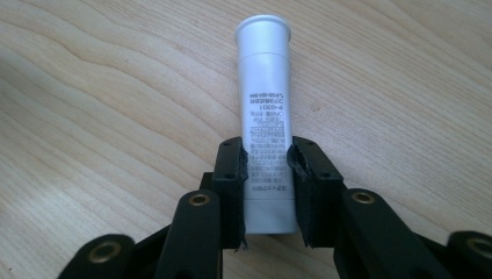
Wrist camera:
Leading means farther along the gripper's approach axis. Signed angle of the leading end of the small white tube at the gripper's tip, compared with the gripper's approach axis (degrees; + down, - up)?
-59
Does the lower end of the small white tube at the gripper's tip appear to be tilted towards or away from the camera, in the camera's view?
Towards.
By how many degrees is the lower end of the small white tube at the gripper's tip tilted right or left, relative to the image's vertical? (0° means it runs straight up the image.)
Right by 2 degrees.
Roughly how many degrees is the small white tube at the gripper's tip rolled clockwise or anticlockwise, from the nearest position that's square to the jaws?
Anticlockwise by 2 degrees.
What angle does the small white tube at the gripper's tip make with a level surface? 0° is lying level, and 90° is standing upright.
4 degrees.
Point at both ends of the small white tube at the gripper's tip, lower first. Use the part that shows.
270,233 and 260,15
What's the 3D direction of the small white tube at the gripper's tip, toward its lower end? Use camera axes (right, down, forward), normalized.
x=0.02, y=0.97, z=-0.23
